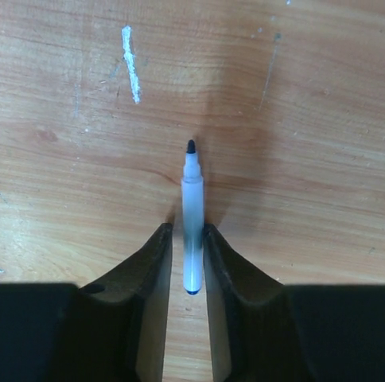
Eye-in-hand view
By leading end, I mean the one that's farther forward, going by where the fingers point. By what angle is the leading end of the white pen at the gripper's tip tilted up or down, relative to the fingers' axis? 70 degrees up
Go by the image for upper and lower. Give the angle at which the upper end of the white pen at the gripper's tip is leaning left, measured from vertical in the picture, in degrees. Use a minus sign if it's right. 1
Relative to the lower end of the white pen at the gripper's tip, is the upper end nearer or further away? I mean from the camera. nearer
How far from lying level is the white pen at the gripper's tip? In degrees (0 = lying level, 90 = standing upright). 4 degrees
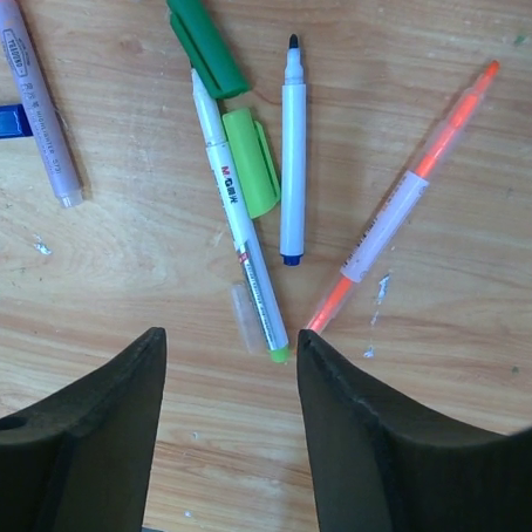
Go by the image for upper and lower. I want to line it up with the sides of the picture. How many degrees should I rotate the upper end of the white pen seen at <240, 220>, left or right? turn it 17 degrees right
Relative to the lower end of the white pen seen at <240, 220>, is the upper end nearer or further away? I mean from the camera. nearer
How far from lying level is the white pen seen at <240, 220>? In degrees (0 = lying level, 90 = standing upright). 0 degrees
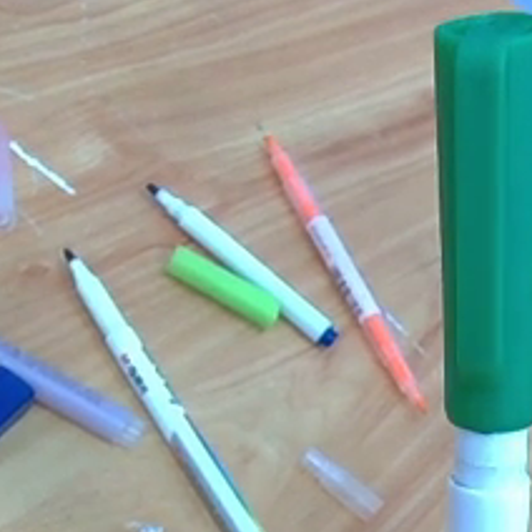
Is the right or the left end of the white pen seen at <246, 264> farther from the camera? left
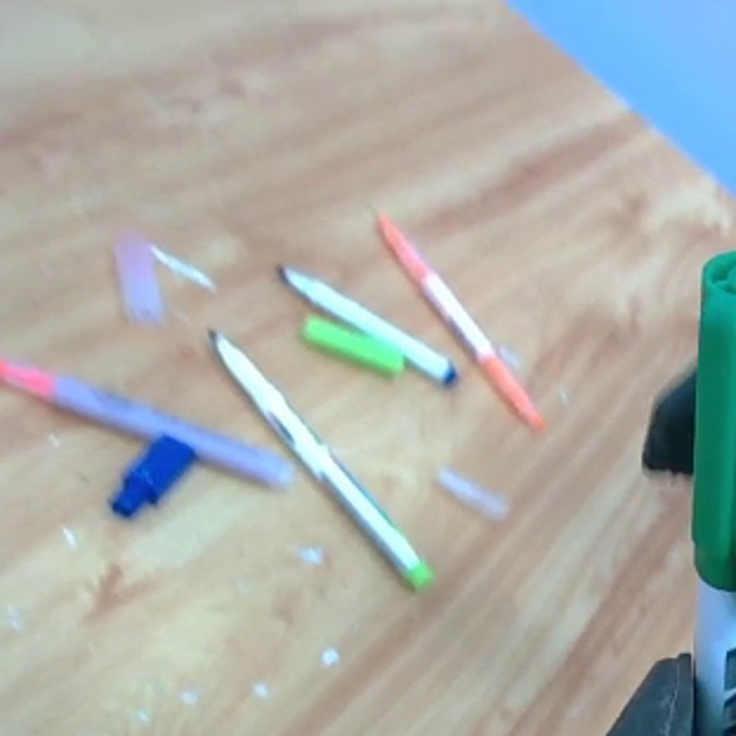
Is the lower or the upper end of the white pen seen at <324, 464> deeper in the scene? upper
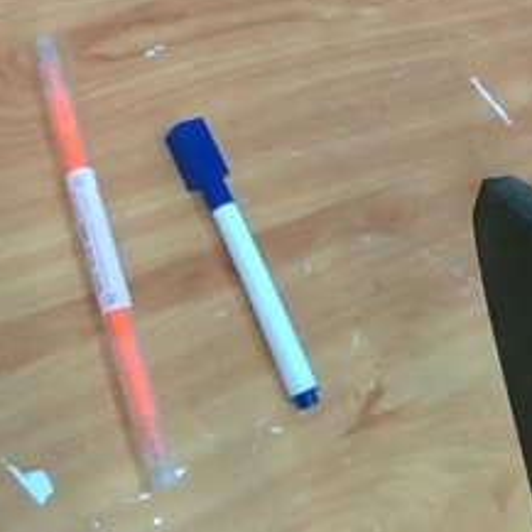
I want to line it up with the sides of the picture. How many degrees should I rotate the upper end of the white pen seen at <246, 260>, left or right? turn it 24 degrees right
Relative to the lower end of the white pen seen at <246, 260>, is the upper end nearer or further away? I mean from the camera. further away
